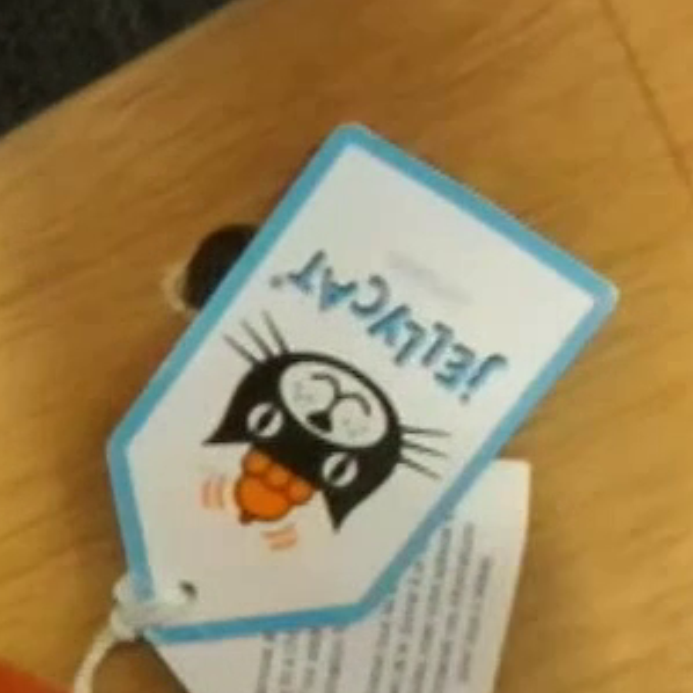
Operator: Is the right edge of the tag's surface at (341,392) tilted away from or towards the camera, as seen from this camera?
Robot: away from the camera
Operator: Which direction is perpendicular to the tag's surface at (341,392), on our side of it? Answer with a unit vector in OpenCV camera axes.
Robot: [0.21, -0.01, -0.98]
